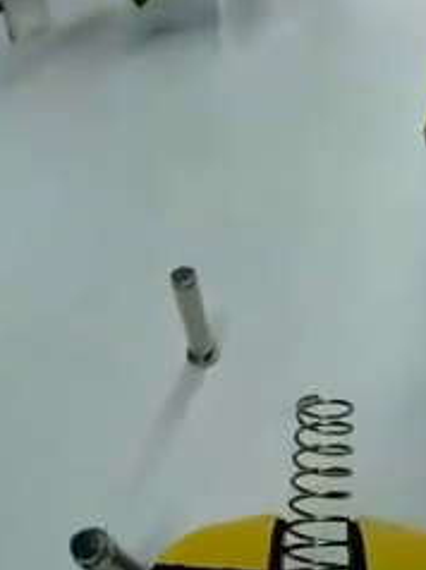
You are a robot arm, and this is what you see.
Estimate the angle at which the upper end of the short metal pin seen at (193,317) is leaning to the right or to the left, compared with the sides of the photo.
left by 15 degrees
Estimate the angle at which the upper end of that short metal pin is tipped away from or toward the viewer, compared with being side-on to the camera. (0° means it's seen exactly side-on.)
toward by 49 degrees
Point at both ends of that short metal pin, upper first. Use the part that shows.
(181,266) and (207,367)
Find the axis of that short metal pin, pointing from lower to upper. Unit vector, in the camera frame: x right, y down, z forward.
(-0.14, -0.69, -0.71)
